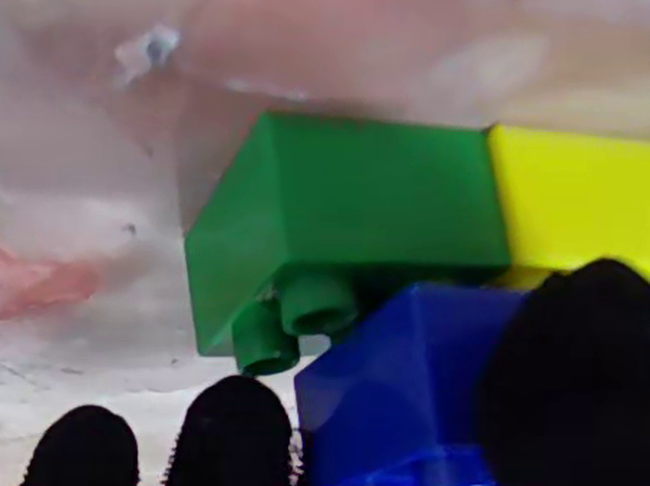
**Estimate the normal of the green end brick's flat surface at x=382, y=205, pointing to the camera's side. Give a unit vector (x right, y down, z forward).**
x=0.45, y=-0.40, z=-0.80

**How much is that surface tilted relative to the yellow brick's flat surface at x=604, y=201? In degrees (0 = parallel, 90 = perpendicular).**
2°

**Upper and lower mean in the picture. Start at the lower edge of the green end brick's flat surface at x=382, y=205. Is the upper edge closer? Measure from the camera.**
no

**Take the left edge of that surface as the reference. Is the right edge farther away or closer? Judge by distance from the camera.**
farther away

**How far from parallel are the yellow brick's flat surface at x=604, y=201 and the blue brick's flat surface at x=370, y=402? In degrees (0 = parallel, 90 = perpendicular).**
85°

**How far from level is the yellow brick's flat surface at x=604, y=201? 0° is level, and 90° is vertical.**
86°

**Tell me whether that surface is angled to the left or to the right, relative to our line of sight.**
right

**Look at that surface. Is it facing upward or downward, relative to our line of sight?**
up

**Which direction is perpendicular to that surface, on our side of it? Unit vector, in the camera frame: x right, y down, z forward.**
x=0.42, y=-0.42, z=-0.81

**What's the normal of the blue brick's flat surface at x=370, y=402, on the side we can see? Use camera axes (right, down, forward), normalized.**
x=-0.86, y=-0.16, z=-0.48

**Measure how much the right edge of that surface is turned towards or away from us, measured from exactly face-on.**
towards by 56°

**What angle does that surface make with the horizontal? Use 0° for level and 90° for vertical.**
86°

